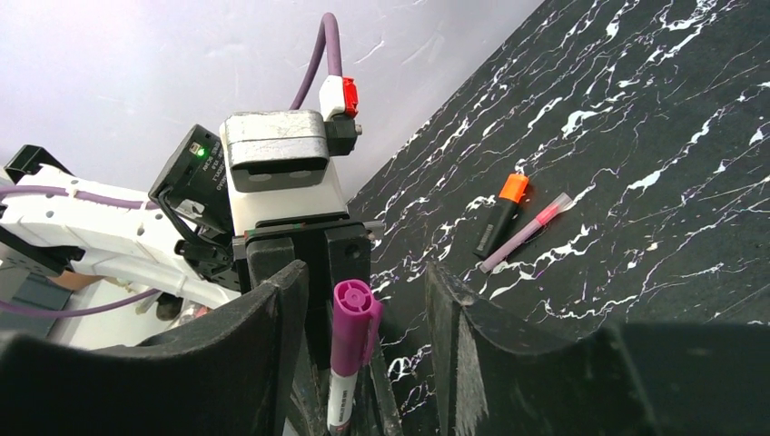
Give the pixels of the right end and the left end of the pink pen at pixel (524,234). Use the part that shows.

(569,196) and (481,270)

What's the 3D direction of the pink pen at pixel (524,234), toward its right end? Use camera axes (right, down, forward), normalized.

[0.68, -0.67, -0.29]

